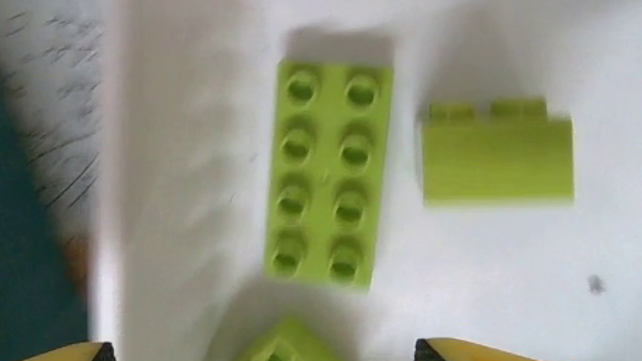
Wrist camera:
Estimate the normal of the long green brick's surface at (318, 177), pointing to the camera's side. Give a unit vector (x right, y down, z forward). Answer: x=-0.07, y=0.24, z=-0.97
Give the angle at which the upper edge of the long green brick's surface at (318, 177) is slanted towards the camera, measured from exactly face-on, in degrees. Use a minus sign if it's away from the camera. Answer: 14
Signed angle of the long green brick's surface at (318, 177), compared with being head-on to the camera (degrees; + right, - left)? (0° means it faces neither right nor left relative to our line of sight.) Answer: -4
